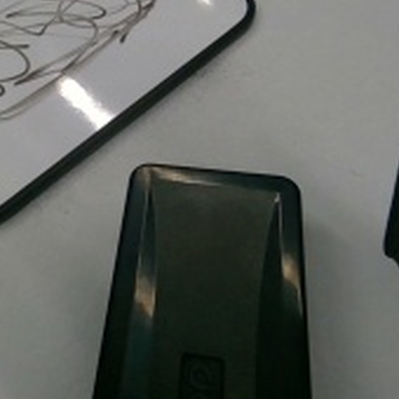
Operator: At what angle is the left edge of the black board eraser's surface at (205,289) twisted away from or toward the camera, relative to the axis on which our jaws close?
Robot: Away from the camera by 5°
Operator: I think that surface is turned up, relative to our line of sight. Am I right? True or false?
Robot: True
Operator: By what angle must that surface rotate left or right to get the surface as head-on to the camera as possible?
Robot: Turn it left by 5°
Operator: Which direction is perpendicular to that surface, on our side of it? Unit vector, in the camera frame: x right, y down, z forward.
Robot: x=0.07, y=-0.44, z=-0.90
